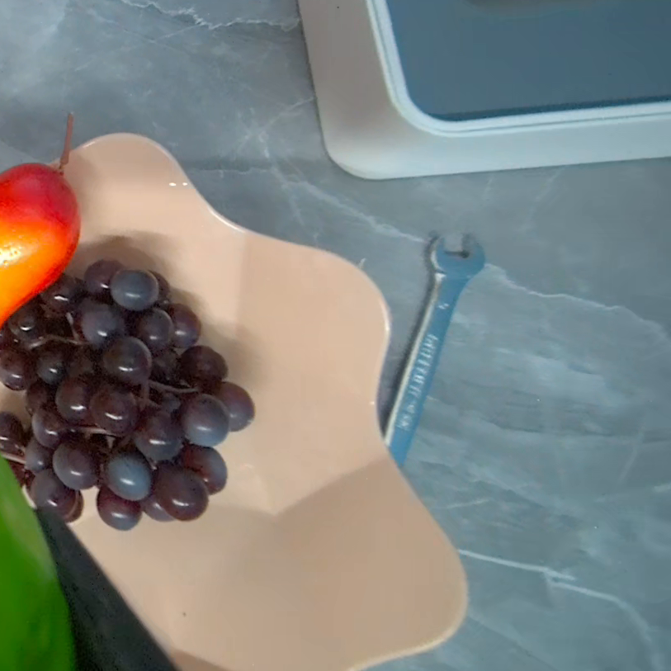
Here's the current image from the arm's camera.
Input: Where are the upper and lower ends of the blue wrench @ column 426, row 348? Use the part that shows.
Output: column 464, row 233 and column 389, row 460
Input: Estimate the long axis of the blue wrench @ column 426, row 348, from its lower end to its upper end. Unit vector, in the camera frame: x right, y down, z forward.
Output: [0.31, -0.94, 0.15]
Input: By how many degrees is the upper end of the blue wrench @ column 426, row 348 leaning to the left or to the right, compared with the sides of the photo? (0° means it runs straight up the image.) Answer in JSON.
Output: {"direction": "right", "degrees": 18}
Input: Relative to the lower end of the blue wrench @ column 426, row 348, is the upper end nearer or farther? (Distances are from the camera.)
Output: farther
